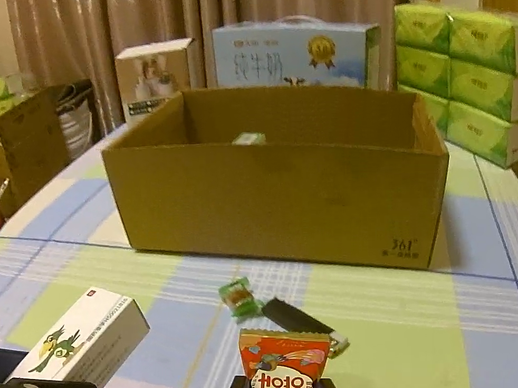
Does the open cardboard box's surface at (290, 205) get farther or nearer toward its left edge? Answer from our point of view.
farther
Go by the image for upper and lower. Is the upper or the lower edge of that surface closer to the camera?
upper
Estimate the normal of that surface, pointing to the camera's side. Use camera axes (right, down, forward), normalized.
(-0.22, 0.50, -0.84)
